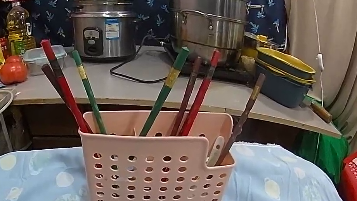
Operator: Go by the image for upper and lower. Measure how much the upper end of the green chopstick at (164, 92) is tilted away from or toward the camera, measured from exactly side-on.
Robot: 21° toward
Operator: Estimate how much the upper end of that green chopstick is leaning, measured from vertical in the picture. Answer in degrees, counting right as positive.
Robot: 26
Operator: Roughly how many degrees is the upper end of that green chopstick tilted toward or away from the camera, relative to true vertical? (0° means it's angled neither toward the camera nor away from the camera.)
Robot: 1° away
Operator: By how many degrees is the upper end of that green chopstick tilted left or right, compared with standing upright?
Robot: 20° right
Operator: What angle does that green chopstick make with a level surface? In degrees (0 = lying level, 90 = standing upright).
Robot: 70°
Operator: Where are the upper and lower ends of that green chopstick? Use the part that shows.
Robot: (186, 47) and (141, 137)
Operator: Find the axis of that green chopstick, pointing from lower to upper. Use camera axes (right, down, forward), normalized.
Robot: [0.46, -0.82, -0.35]
